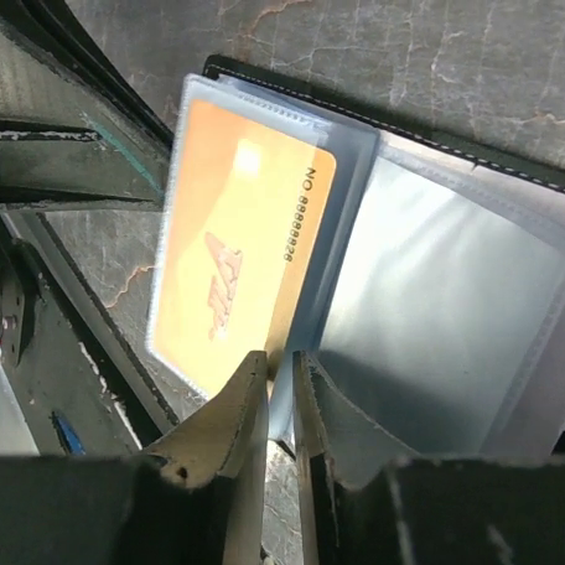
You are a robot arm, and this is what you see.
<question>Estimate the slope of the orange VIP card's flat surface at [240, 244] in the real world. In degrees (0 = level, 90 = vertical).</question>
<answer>9°.</answer>
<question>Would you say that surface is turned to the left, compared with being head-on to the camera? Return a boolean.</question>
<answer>True</answer>
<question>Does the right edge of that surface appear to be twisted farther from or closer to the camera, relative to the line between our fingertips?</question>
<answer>Closer to the camera.</answer>
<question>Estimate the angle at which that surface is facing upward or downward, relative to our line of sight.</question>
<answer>8° downward.</answer>
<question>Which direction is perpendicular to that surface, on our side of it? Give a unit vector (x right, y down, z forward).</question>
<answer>x=-0.66, y=0.15, z=-0.74</answer>
